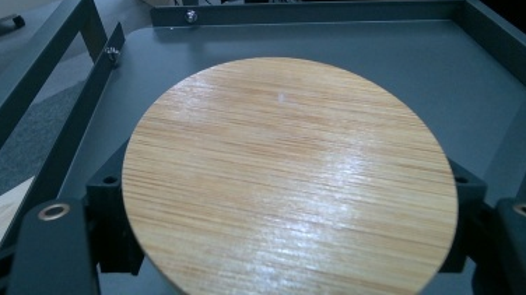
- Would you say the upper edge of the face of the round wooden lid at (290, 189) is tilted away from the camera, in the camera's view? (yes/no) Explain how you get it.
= Normal (right, down, forward): x=0.03, y=-0.57, z=-0.82
Result: Yes.
